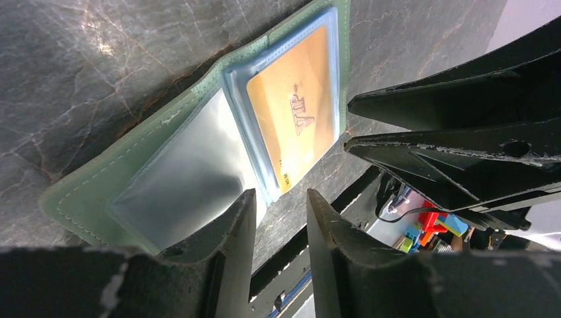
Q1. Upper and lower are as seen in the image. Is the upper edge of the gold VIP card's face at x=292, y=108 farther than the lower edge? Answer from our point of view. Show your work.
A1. Normal (right, down, forward): (0.72, 0.42, -0.55)
Result: no

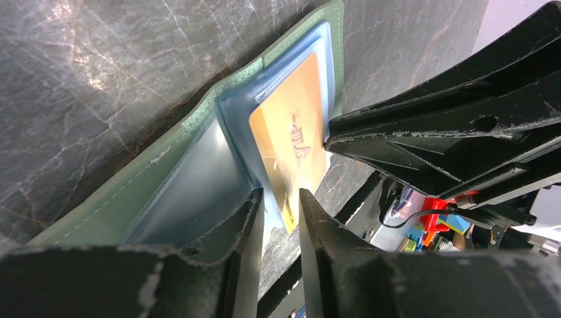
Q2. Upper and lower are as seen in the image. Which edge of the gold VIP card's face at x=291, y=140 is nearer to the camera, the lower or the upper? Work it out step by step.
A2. Normal (right, down, forward): (0.80, 0.30, -0.51)
Result: the upper edge

